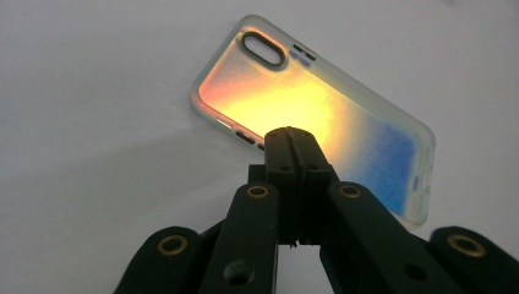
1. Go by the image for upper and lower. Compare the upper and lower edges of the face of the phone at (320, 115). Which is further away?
the upper edge
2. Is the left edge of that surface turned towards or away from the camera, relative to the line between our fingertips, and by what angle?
18 degrees towards the camera
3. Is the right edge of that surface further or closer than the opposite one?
further
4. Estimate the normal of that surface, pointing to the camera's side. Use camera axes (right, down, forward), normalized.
[0.30, -0.33, -0.89]
